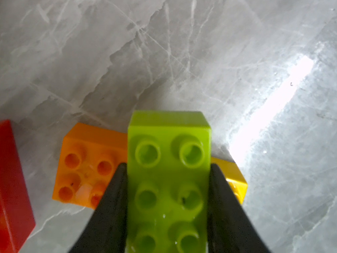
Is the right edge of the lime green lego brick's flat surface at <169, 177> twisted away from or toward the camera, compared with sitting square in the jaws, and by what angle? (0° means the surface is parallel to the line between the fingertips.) 0°
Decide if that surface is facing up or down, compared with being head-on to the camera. down
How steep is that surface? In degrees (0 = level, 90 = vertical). 8°
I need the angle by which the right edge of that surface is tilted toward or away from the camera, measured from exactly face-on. 0°
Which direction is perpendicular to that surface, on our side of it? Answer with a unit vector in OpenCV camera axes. x=0.00, y=0.24, z=-0.97
